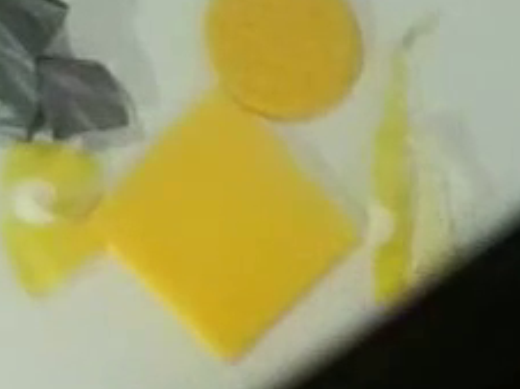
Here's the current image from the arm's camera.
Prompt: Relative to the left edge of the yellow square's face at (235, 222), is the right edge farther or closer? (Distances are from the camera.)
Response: closer

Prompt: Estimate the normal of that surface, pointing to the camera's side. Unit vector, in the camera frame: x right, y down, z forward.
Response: (-0.23, 0.09, -0.97)

